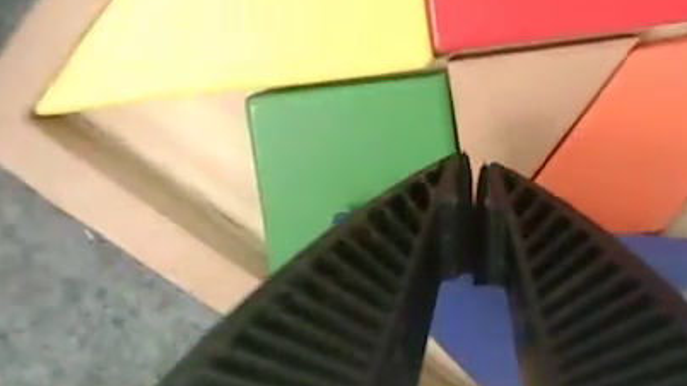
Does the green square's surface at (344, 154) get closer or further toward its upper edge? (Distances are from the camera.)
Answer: Closer
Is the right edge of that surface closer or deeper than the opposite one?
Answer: Closer
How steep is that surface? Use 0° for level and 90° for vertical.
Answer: 1°
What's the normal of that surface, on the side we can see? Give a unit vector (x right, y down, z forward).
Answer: [-0.14, 0.34, -0.93]
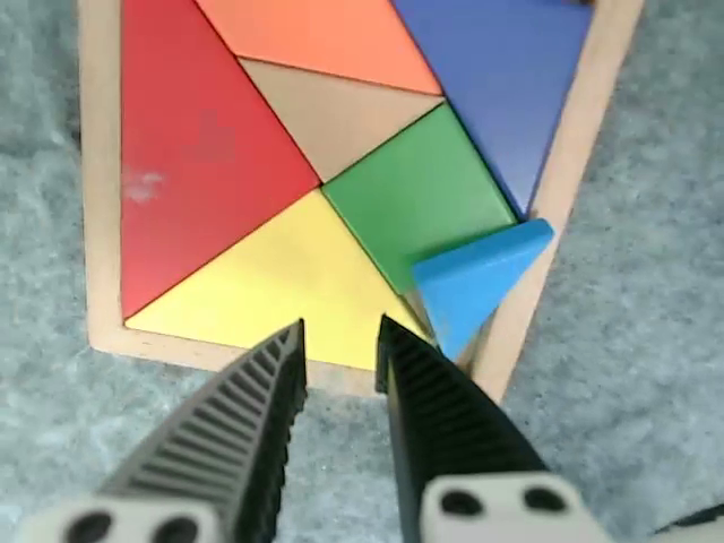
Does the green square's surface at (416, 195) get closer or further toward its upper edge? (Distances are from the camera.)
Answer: Closer
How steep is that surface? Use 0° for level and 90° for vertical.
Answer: 2°
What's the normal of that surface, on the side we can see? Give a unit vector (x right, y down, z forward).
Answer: [0.00, 0.47, -0.88]
